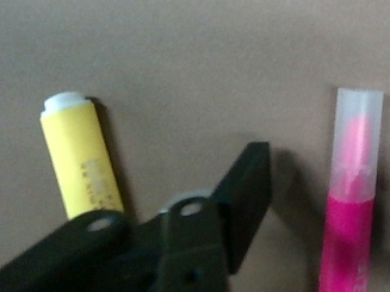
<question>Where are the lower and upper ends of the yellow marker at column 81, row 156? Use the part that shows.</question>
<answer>column 101, row 221 and column 61, row 93</answer>
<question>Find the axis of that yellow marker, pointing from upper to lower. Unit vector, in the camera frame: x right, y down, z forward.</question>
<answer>x=0.35, y=0.94, z=0.02</answer>
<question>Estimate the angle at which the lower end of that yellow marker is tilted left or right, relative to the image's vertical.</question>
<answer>17° right</answer>
